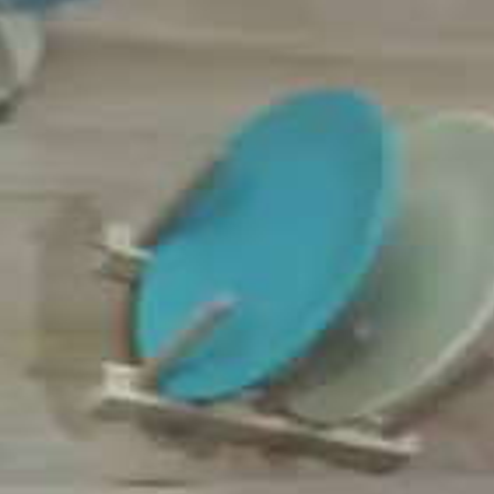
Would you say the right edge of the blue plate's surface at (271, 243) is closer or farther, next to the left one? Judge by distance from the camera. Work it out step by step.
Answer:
Normal (right, down, forward): (-0.72, -0.39, -0.58)
Result: Closer
